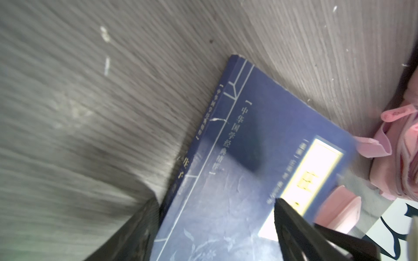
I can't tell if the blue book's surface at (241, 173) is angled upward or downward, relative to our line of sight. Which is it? down
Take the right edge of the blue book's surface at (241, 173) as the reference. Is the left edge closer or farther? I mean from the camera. closer
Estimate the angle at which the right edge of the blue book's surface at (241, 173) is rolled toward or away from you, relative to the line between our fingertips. 16° away
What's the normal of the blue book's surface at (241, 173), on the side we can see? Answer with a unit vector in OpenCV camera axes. (0.25, 0.35, -0.90)
